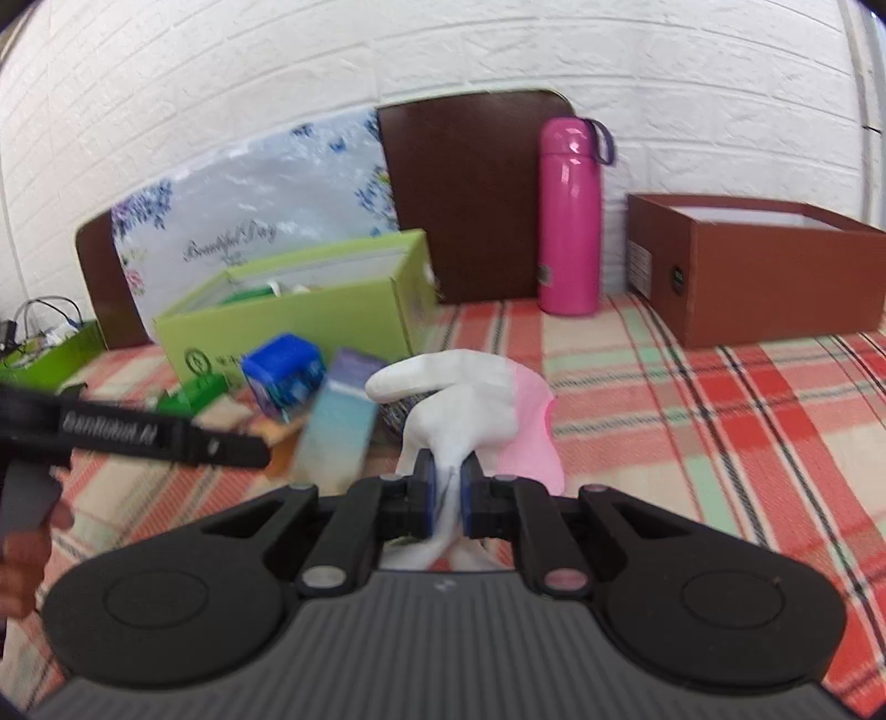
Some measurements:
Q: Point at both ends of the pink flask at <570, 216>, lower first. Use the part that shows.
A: <564, 315> and <572, 117>
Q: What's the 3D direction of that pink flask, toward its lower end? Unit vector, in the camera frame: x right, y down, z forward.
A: (-0.01, 0.94, 0.35)
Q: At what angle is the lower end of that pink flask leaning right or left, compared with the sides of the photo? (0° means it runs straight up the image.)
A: left by 2°
